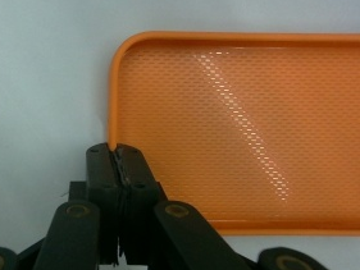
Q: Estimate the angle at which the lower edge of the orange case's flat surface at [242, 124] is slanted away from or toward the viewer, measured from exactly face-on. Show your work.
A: Normal (right, down, forward): [0.34, 0.08, -0.94]
Result: 3 deg away.
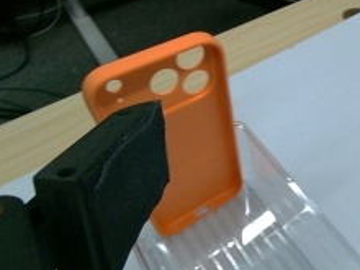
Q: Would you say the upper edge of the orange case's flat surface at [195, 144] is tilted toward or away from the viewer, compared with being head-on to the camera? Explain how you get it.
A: Normal (right, down, forward): [0.37, 0.62, -0.69]
Result: Toward.
